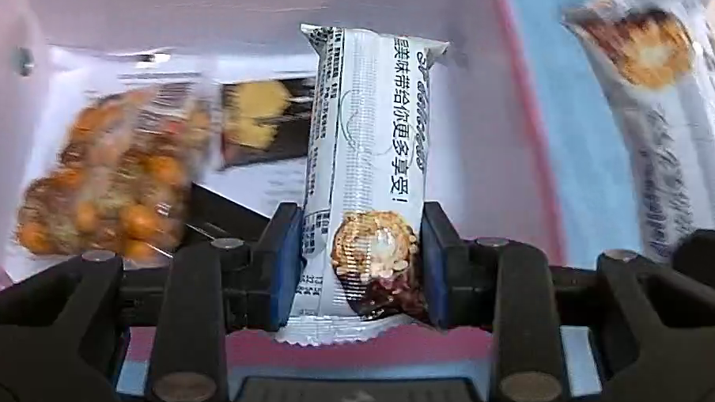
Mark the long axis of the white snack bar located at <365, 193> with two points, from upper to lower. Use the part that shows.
<384, 32> and <345, 352>

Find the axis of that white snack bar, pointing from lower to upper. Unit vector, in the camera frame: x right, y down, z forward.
[0.12, -0.94, 0.33]

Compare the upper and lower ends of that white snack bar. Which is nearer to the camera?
Lower

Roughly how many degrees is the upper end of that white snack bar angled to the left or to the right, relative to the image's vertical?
Right by 7°

